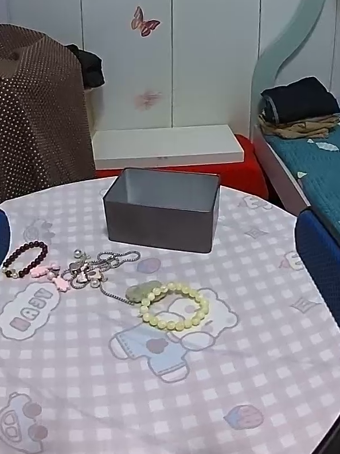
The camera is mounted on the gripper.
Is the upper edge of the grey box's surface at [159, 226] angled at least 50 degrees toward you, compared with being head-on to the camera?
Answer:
No
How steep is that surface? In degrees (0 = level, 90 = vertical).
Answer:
89 degrees
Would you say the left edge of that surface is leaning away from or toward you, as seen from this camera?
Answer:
Away
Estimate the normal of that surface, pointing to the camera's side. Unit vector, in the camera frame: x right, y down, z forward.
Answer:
(-0.22, 0.59, -0.78)
